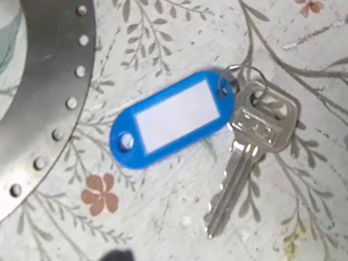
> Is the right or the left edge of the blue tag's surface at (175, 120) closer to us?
Right.
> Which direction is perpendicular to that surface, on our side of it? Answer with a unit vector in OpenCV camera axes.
[-0.31, -0.08, -0.95]
